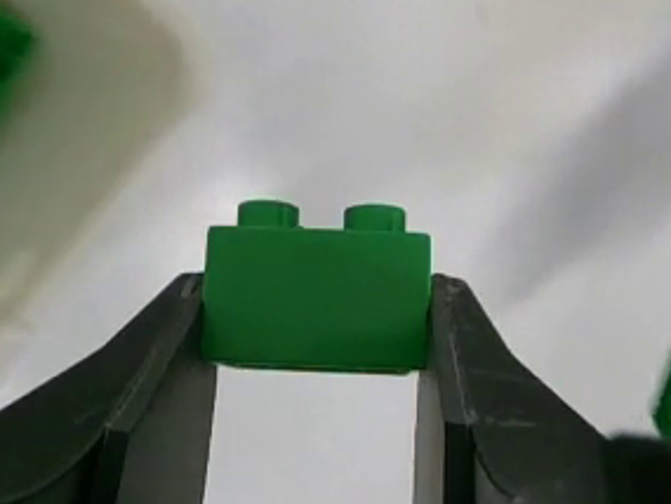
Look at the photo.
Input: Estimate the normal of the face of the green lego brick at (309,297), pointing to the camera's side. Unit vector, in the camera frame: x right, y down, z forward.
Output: [0.01, -0.10, -0.99]
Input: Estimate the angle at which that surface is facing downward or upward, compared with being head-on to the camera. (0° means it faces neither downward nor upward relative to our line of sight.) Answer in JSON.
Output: {"direction": "up", "degrees": 3}
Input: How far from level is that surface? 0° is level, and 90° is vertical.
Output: 40 degrees.
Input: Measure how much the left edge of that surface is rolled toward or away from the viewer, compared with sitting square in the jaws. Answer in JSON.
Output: {"direction": "toward", "degrees": 1}
